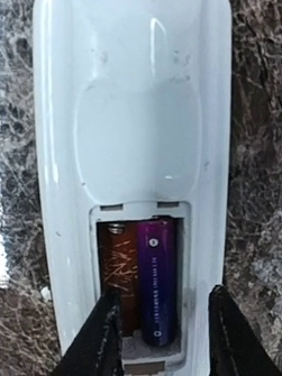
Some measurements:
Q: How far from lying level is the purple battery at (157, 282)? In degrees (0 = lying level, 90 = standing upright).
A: 5 deg
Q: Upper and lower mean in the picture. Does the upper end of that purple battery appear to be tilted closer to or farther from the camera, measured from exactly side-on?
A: closer
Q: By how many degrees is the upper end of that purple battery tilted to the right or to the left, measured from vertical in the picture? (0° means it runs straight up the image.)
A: 2 deg left
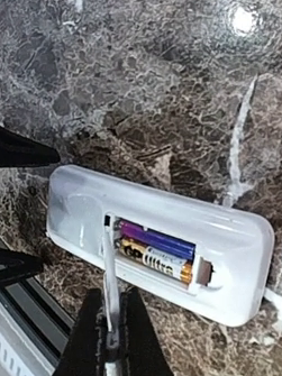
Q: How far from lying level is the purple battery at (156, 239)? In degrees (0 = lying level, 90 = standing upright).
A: 2 deg
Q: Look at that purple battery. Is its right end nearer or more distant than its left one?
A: nearer
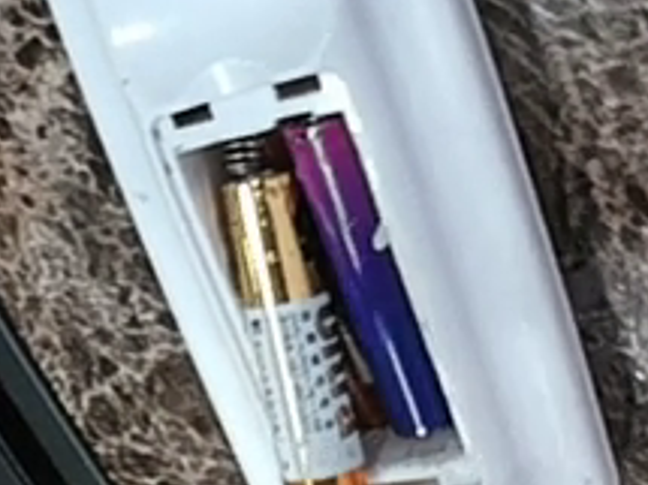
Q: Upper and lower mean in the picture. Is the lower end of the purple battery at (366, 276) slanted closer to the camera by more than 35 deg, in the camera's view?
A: no
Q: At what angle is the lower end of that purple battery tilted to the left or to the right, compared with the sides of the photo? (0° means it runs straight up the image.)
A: 20 deg right
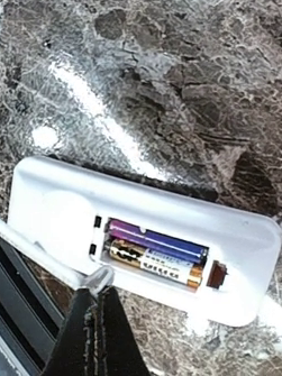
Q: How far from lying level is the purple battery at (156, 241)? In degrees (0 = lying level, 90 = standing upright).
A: 2 deg
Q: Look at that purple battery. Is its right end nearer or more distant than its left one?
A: nearer
